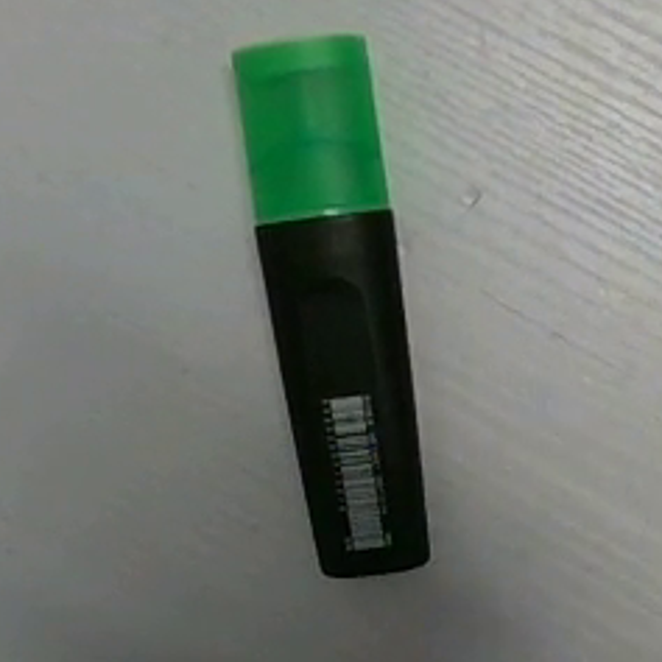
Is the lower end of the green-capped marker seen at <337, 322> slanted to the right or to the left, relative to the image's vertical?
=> Right
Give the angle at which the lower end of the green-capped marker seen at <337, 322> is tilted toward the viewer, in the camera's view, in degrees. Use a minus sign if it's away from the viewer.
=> -1
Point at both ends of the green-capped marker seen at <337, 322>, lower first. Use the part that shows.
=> <379, 573> and <290, 41>
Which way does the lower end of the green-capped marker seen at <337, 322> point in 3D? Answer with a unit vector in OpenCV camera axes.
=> x=0.15, y=0.99, z=0.03
